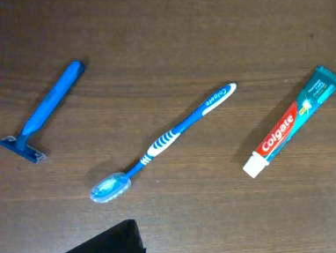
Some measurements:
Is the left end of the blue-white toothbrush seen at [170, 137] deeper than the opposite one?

yes

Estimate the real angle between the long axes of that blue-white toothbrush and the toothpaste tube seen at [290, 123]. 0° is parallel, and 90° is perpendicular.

9 degrees

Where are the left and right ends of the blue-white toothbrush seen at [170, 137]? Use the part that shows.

[95, 203] and [233, 82]

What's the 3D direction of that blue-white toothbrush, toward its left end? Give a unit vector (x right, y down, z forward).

(-0.72, 0.67, 0.17)

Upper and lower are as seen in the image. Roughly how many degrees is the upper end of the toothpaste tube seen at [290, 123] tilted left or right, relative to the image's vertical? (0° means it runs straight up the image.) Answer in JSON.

{"direction": "right", "degrees": 39}

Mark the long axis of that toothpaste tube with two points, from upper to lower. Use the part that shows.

[332, 72] and [248, 174]

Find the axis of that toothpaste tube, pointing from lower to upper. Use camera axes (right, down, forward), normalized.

(0.65, -0.76, -0.06)

